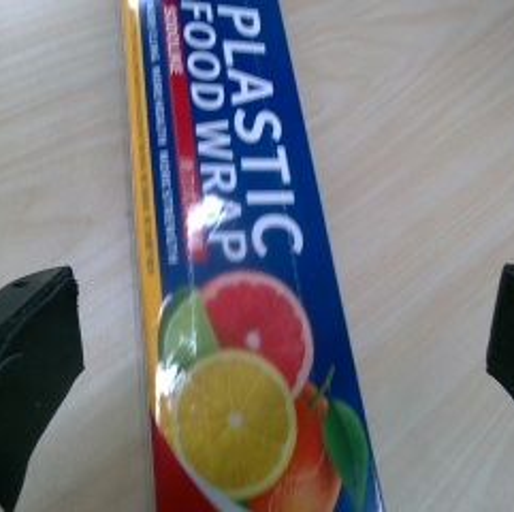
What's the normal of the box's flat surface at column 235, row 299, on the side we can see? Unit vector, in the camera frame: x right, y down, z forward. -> x=0.25, y=-0.30, z=-0.92
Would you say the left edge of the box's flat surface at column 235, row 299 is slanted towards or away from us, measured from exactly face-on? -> Towards us.
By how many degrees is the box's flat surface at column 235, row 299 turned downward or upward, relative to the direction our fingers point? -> Upward by 35°.
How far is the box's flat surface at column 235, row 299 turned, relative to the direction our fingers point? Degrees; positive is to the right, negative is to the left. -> 15
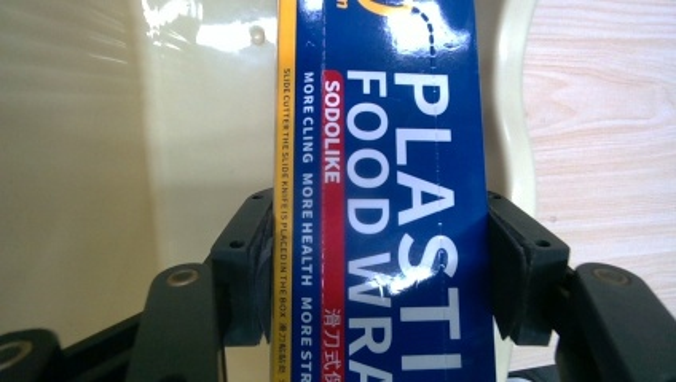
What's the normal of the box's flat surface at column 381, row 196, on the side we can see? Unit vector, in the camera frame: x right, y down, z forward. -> x=0.05, y=-0.10, z=-0.99
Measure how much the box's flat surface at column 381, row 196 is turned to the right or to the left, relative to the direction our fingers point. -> To the right by 3°.
